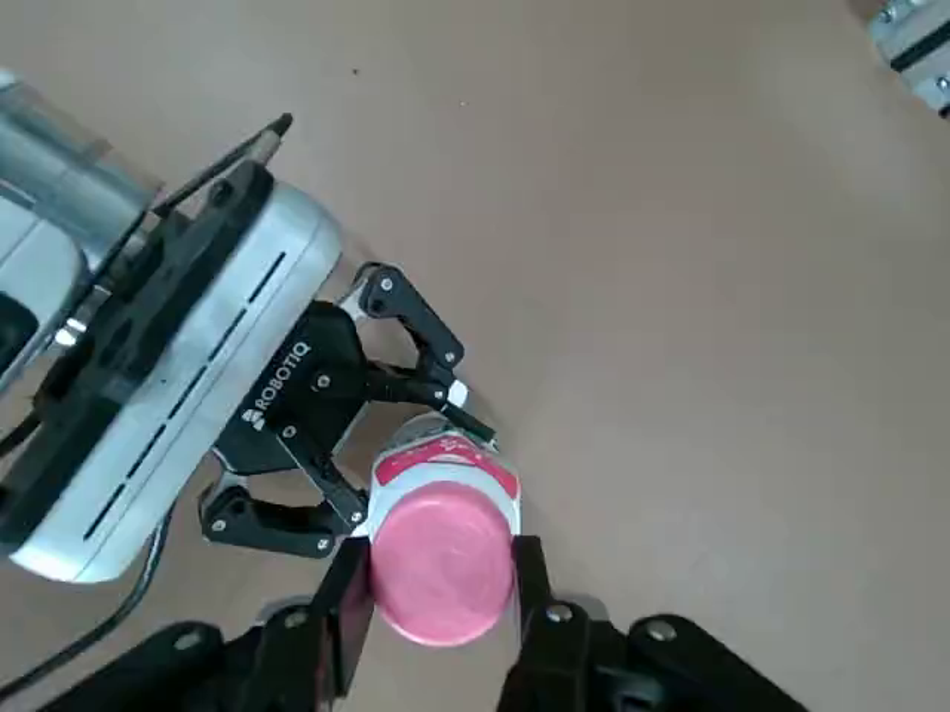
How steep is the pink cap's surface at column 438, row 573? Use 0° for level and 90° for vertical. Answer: 7 degrees
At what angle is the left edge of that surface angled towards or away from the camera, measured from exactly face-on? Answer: 4 degrees away from the camera
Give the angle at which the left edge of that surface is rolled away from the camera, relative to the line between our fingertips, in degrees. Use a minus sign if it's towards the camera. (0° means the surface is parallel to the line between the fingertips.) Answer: 0
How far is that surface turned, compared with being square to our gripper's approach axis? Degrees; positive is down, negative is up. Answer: -14
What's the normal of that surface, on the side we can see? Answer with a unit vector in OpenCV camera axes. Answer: (-0.01, -0.13, -0.99)
